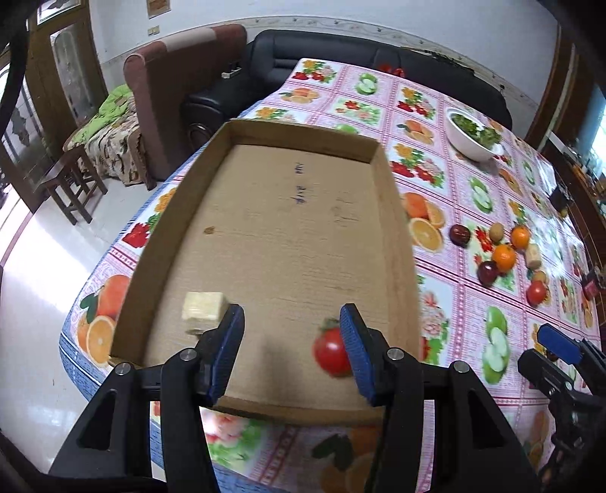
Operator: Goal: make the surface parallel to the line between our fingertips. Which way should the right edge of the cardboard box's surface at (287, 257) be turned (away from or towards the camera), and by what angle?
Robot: Turn it towards the camera by 3°
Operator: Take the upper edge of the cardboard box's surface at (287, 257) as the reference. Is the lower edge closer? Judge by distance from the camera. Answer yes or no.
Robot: Yes
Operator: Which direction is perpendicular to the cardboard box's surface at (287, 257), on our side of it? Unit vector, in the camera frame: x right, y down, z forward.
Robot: (0.10, -0.55, -0.83)
